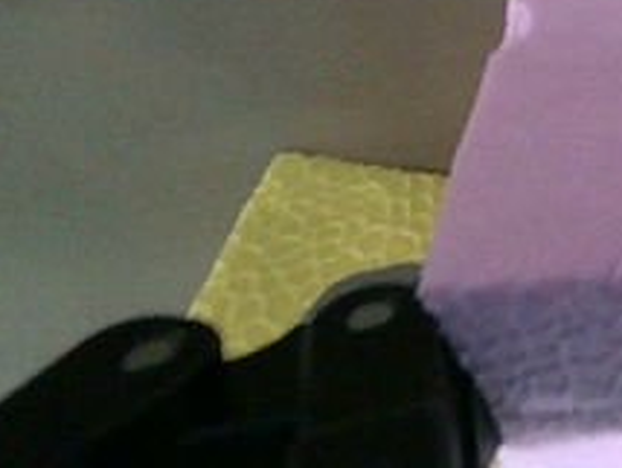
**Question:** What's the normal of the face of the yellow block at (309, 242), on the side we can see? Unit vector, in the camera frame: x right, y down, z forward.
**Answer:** (-0.01, -0.77, -0.64)

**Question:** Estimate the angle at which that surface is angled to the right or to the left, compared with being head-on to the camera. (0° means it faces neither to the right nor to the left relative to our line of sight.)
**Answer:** To the left by 1°

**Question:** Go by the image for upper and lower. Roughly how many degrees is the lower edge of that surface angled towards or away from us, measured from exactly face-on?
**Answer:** Towards us by 50°

